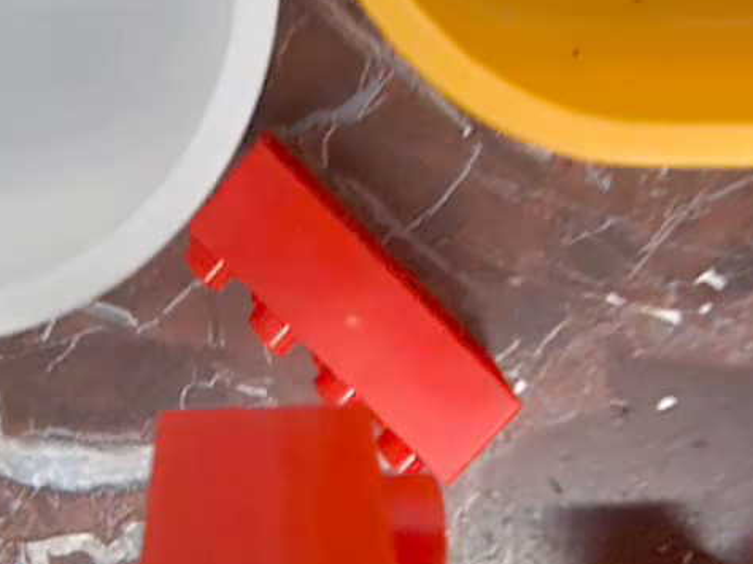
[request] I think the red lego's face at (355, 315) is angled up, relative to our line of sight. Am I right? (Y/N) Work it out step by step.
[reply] Normal (right, down, forward): x=0.11, y=0.21, z=-0.97
Result: N
